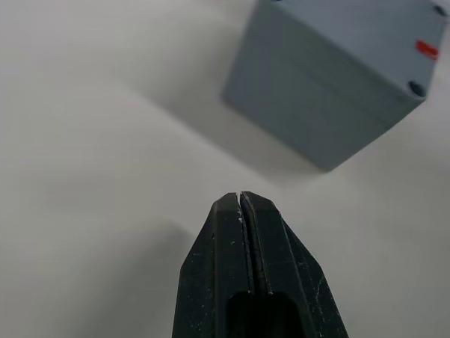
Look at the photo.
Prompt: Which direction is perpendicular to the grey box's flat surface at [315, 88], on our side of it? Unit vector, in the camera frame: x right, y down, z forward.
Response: (-0.44, 0.69, -0.57)

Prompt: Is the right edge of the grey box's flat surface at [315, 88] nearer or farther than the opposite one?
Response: Nearer

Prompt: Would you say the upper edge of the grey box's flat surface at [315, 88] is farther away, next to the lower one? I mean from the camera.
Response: No

